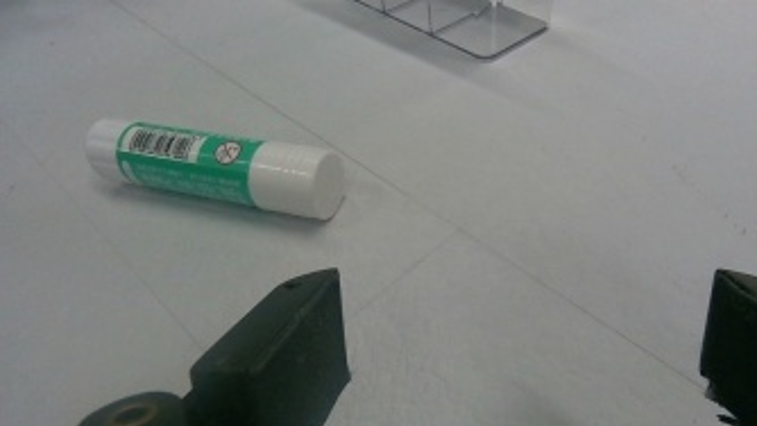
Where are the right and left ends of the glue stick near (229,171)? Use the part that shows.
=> (343,194) and (86,142)
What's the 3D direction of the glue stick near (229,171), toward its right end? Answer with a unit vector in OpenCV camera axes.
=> x=0.91, y=0.18, z=-0.36
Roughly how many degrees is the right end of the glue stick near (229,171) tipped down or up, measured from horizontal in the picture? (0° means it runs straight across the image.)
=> 11 degrees down
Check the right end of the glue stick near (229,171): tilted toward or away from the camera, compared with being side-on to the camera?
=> toward the camera
